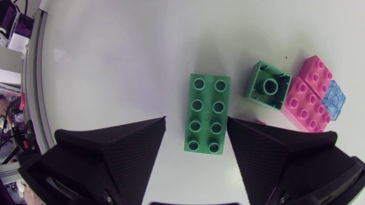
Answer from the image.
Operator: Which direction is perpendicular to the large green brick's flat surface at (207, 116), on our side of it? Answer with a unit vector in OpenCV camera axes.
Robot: x=-0.20, y=0.05, z=-0.98
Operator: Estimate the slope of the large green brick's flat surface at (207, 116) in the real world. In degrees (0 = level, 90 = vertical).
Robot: 1 degree.
